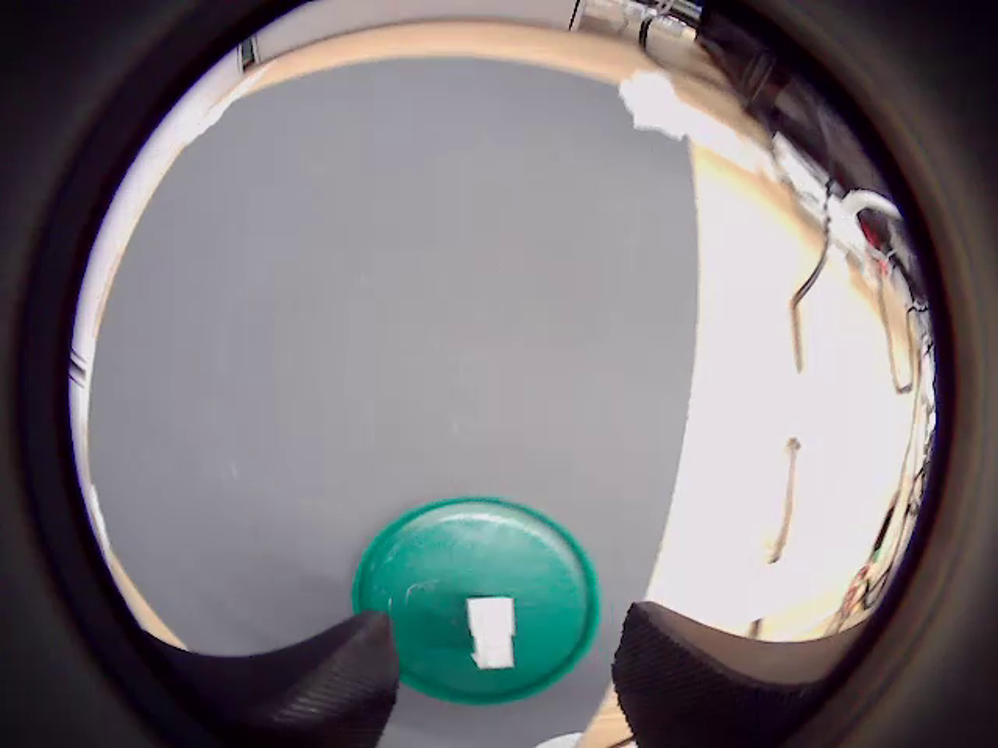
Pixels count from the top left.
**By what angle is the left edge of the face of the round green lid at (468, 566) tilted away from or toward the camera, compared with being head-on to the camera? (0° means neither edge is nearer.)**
0°.

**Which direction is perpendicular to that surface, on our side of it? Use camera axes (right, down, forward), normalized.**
(0.07, -0.21, -0.97)

